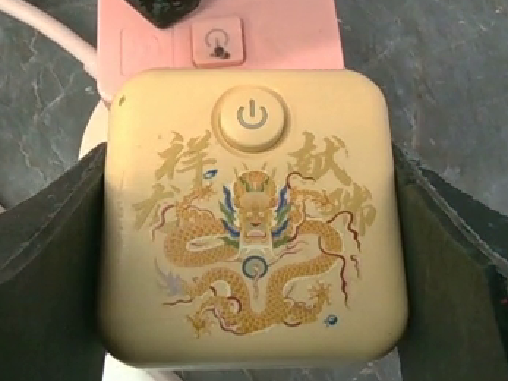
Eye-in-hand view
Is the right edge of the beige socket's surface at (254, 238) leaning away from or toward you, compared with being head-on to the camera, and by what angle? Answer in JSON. {"direction": "away", "degrees": 3}
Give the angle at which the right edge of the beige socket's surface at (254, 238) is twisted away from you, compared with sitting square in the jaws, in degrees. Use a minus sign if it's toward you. 4
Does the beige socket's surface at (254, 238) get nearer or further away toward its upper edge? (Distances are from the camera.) Further away.
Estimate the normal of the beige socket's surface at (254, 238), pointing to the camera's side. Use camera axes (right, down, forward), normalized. (0.06, -0.25, -0.97)
